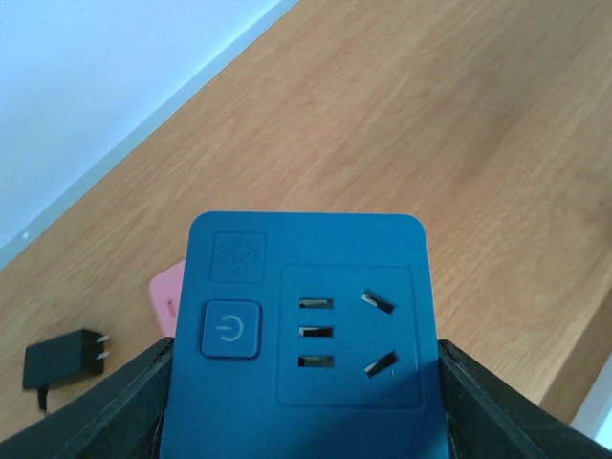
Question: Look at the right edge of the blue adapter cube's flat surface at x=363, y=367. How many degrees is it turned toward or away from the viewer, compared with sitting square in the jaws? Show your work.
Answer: Normal (right, down, forward): x=-0.01, y=-0.36, z=-0.93
Line between the fingertips: x=1.00, y=0.01, z=-0.01
Result: 0 deg

